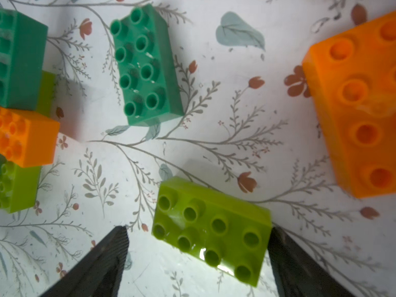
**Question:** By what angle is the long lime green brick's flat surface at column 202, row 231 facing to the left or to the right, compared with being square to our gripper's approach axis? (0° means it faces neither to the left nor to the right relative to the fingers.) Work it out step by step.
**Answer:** Normal (right, down, forward): (-0.29, 0.02, -0.96)
Fingers: (0.01, -0.49, 0.87)
Result: 18° to the left.

